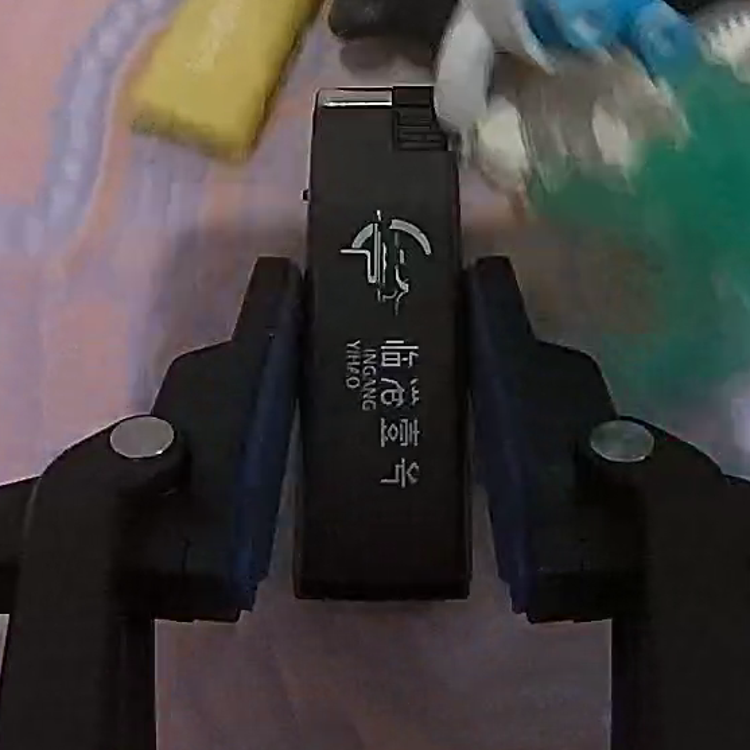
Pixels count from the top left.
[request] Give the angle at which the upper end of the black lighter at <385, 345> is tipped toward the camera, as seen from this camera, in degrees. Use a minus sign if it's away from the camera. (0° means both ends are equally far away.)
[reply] -15
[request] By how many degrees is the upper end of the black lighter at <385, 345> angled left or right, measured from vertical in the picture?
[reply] 0°
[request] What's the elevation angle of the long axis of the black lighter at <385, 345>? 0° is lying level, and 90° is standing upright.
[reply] 1°
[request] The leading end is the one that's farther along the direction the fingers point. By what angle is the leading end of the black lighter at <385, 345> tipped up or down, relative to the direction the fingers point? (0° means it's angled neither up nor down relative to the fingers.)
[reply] up by 42°
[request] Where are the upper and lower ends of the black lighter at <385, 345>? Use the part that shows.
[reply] <386, 88> and <384, 599>
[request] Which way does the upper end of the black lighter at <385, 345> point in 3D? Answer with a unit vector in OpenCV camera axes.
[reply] (0.01, -0.98, 0.20)
